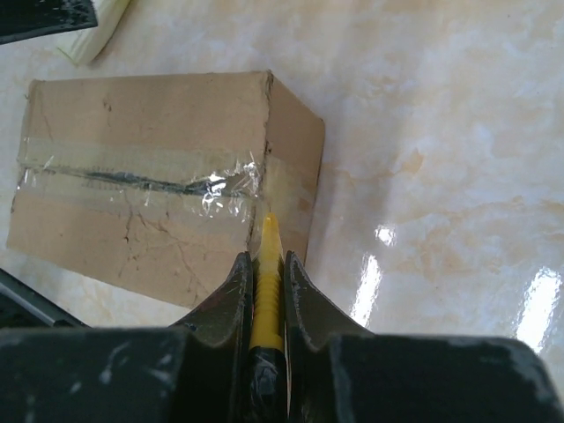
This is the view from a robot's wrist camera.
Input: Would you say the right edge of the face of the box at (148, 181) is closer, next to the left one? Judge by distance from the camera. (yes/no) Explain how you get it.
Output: Normal (right, down, forward): x=-0.41, y=-0.06, z=-0.91
Result: Yes
